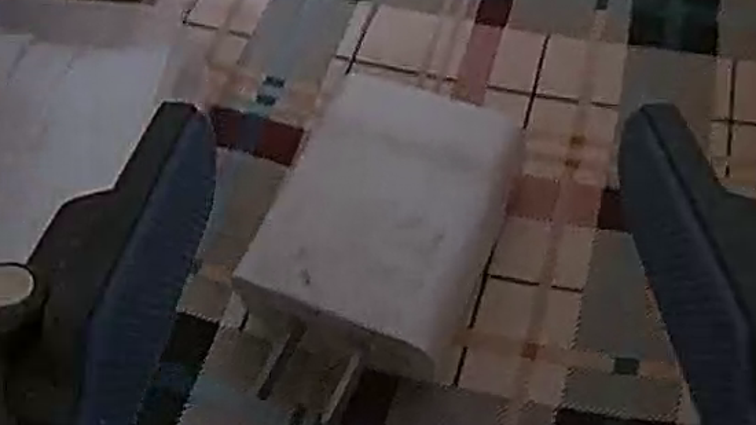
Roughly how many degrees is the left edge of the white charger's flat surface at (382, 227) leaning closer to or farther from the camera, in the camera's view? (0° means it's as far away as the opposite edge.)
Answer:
farther from the camera by 6°
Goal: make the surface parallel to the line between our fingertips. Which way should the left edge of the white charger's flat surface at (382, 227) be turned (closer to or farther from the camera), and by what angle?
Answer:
turn it closer to the camera by 4°
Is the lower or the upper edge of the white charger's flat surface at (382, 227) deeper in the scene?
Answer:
the upper edge
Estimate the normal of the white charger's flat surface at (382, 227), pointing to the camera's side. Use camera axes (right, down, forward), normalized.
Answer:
[-0.10, -0.47, -0.88]
